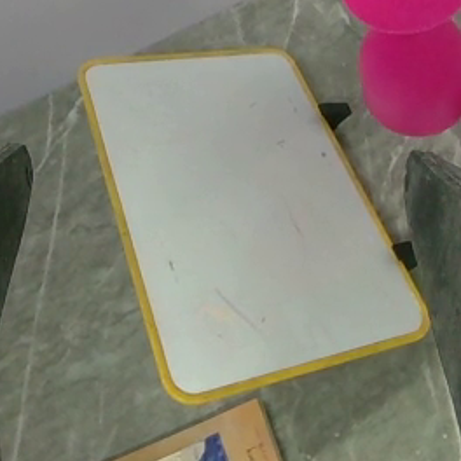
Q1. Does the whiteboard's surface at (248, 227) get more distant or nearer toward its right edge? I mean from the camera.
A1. more distant

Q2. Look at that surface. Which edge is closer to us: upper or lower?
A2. the lower edge

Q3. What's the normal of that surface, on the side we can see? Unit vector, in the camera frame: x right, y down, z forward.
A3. [0.27, -0.51, -0.82]

